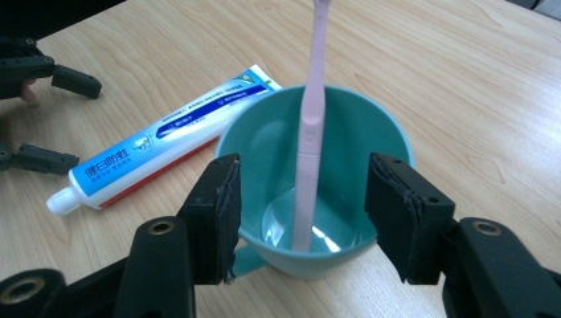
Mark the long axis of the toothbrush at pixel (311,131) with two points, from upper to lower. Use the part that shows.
(322,0) and (301,251)
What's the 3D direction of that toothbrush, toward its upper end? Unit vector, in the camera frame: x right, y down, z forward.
[0.05, -0.96, -0.27]
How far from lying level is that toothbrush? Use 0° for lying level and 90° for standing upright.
46°.
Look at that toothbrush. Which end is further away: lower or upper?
Lower.
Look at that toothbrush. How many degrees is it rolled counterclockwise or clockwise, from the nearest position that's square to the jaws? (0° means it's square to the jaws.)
3° CW.
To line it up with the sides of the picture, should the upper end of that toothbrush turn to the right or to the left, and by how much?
Turn it 5° left.
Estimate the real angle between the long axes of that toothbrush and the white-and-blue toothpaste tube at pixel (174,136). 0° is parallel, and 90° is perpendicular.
60°.
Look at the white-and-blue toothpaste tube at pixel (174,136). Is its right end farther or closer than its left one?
Farther.
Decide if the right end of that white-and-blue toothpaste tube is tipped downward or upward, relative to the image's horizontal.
Up.
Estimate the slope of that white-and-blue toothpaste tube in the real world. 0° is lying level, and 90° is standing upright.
4°.
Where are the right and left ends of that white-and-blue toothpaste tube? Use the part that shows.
(271,72) and (55,215)
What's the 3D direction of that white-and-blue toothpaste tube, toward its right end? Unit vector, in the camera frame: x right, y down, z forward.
[0.72, -0.59, 0.37]
